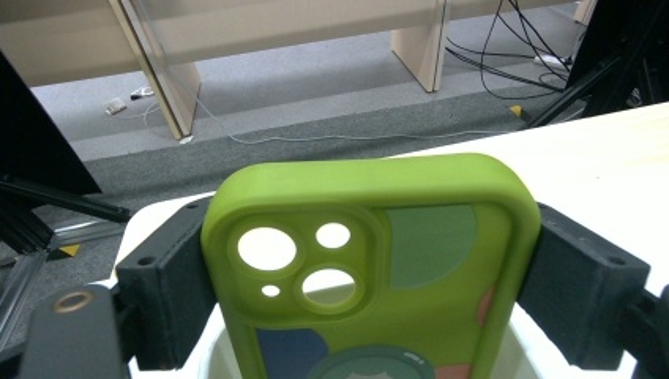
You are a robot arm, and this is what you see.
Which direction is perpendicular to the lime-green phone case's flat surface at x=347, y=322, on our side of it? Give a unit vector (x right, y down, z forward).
x=0.06, y=0.39, z=-0.92
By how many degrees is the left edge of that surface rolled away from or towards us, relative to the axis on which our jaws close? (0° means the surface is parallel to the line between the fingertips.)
Towards by 3 degrees.
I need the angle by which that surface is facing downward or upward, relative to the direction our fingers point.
Down by 6 degrees.
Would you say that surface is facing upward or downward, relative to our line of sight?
Down.
